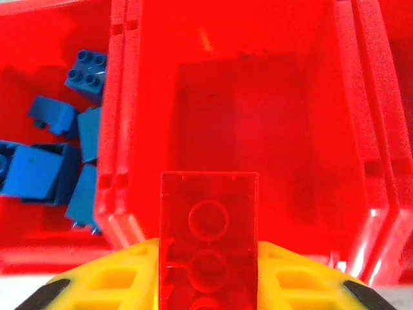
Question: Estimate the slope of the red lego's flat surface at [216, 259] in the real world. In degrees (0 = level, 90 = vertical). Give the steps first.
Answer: Normal (right, down, forward): (-0.14, -0.19, -0.97)
Up: (-0.17, -0.23, -0.96)
Result: 3°

